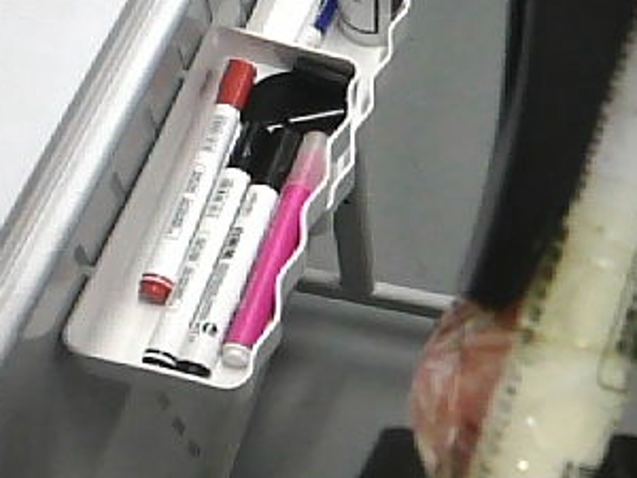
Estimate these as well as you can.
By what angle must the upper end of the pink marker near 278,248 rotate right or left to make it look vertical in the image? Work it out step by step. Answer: Ends: upper 321,132; lower 233,367
Result: turn it left by 20 degrees
